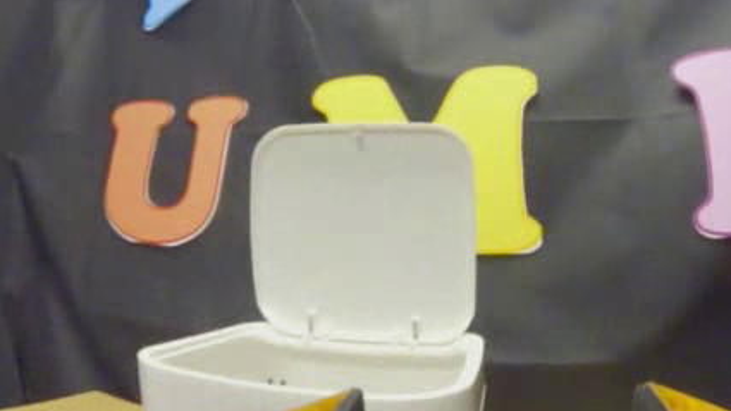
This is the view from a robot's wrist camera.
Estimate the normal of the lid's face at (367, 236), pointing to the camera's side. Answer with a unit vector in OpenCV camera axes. (-0.27, 0.06, -0.96)
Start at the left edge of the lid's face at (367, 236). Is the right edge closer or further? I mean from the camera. closer
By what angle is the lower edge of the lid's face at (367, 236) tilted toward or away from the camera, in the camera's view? away from the camera by 7 deg
